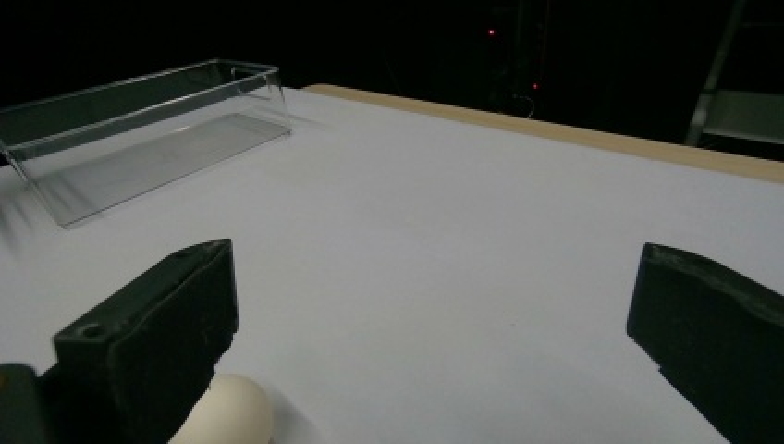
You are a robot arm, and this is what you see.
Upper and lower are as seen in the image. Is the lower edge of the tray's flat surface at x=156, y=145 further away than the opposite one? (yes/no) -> Yes.
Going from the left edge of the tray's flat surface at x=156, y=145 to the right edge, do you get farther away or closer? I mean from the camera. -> Farther away.
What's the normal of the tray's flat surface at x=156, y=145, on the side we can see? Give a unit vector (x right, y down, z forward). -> x=0.76, y=0.50, z=-0.42
